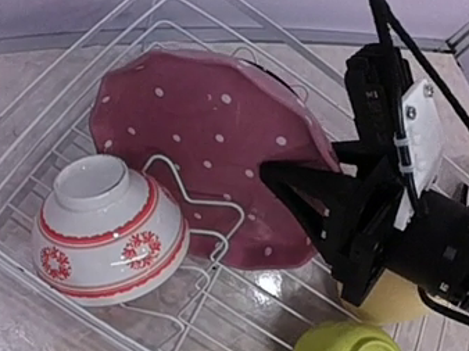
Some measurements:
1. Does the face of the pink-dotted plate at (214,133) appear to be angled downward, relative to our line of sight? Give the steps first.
Normal (right, down, forward): (-0.33, 0.55, -0.76)
Result: Yep.
